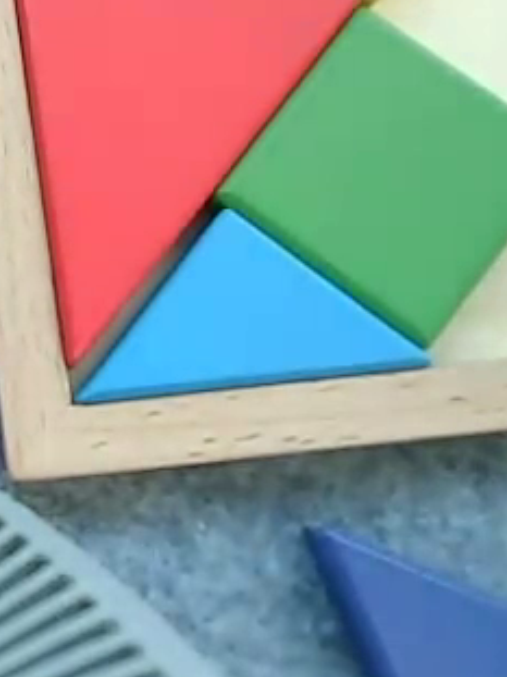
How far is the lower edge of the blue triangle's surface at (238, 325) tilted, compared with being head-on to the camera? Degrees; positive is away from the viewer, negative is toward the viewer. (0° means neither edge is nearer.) -8
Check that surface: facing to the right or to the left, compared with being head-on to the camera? right
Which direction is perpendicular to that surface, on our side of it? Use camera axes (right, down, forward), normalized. [0.28, -0.13, -0.95]
